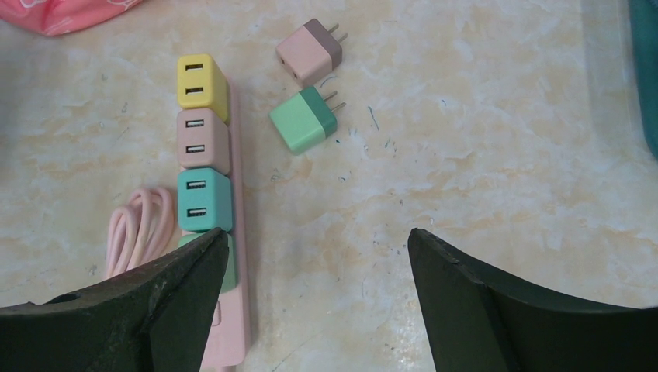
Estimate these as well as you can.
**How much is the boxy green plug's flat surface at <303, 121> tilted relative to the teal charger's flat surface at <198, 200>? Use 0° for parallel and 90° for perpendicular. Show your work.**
Normal (right, down, forward): x=-0.03, y=-0.18, z=-0.98
Other normal: x=-0.01, y=-0.18, z=-0.98
Result: 1 degree

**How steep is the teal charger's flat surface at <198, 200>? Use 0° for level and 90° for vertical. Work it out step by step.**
Normal (right, down, forward): x=-0.01, y=-0.18, z=-0.98
Up: x=0.00, y=-0.18, z=-0.98
Result: 1 degree

